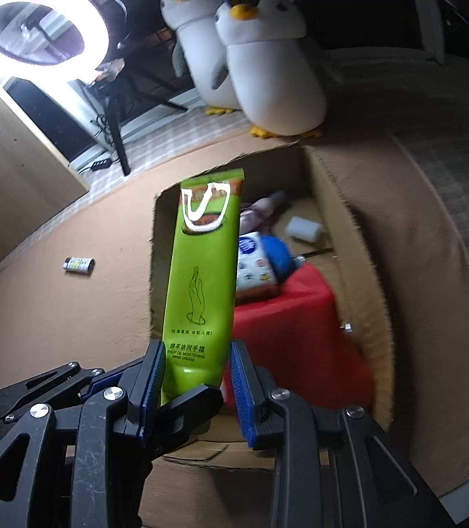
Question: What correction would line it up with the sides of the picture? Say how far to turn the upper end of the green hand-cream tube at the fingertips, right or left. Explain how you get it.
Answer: Ends: upper (211, 165); lower (191, 407)
Result: Turn it left by 5 degrees

